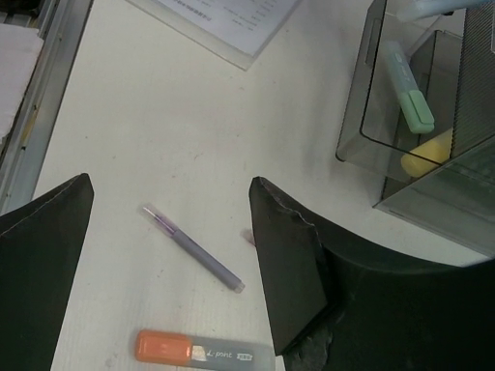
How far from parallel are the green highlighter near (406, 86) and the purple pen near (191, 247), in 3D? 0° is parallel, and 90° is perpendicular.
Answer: 48 deg
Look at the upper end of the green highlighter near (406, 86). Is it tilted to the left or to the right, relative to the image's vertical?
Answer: Left
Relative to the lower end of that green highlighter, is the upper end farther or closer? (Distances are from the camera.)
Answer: Farther
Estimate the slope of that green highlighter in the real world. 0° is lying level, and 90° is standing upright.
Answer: 2 deg
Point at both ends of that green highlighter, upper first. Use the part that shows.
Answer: (387, 39) and (425, 133)
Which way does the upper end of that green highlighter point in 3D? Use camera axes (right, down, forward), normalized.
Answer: x=-0.10, y=-0.91, z=0.39
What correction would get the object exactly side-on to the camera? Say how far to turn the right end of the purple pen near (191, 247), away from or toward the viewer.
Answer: Turn it away from the viewer by 5 deg
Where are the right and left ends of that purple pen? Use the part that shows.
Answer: (242, 290) and (142, 205)
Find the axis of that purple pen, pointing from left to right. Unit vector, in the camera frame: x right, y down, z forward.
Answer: x=0.79, y=0.61, z=-0.07
